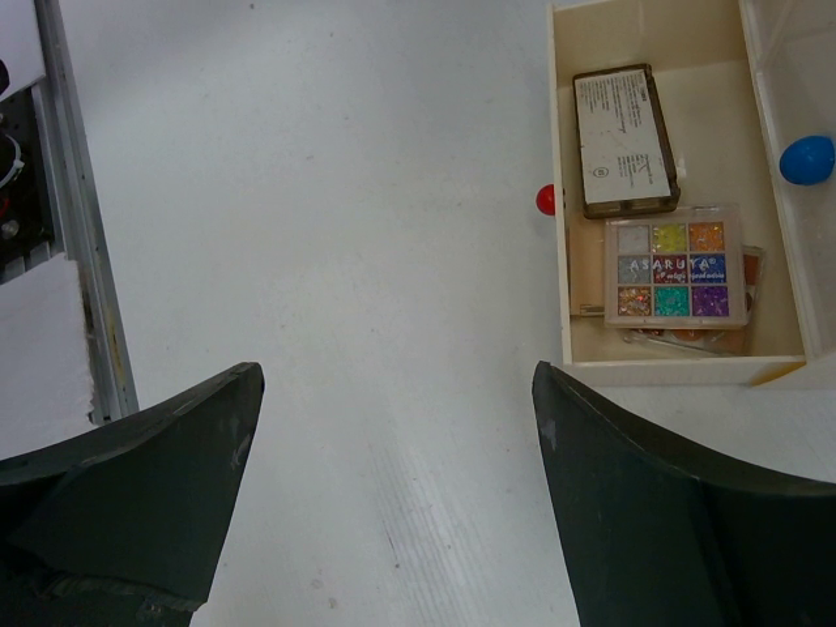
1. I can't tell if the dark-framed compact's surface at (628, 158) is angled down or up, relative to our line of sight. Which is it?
Up.
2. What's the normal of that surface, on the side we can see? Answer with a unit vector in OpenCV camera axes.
x=-0.26, y=-0.53, z=-0.81
